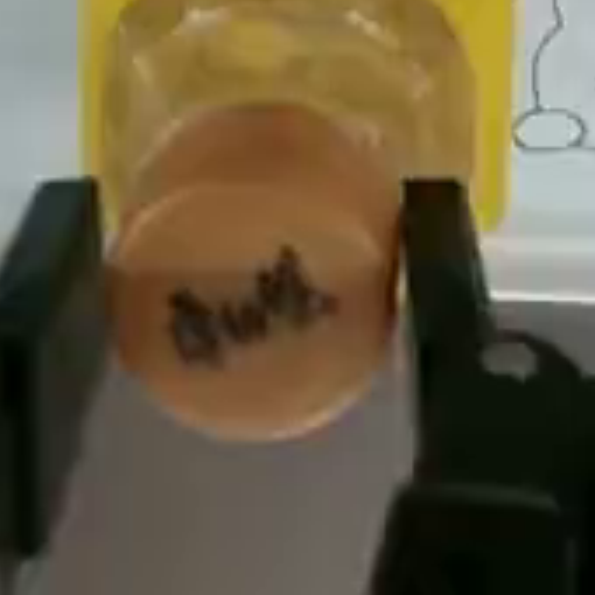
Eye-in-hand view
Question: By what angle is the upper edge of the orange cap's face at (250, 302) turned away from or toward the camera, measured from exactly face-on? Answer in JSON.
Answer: {"direction": "toward", "degrees": 28}

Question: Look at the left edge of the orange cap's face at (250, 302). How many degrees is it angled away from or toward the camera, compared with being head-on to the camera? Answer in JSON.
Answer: {"direction": "away", "degrees": 5}

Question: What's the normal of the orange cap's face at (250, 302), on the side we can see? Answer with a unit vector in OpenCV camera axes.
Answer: (-0.05, 0.47, -0.88)

